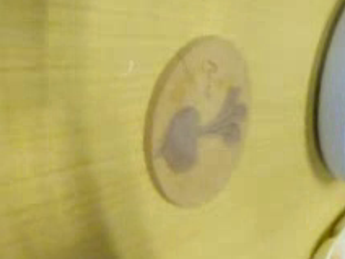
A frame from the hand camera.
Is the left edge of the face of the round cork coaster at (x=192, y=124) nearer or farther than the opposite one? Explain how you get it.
Normal (right, down, forward): x=0.74, y=0.21, z=-0.64
Result: Nearer
